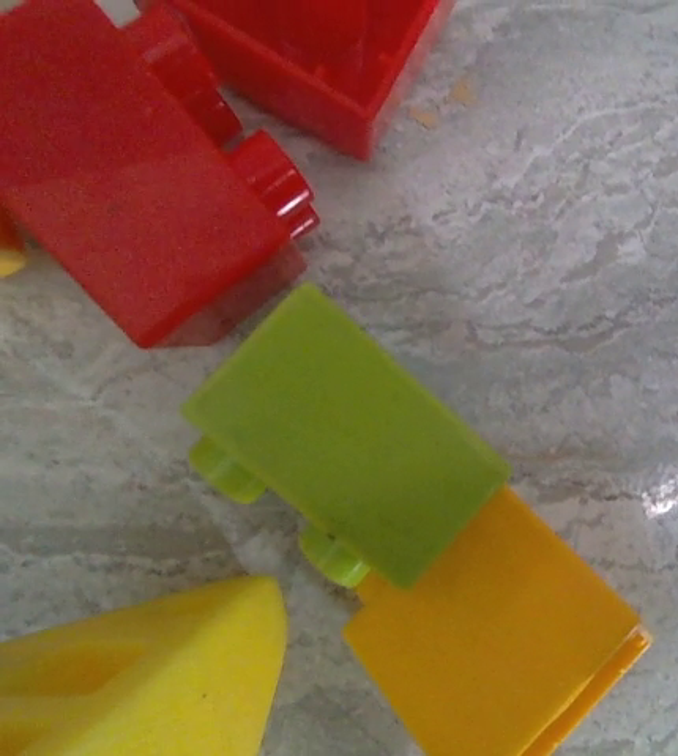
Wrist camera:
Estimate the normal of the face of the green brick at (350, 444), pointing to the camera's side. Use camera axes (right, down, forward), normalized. (-0.03, 0.07, -1.00)
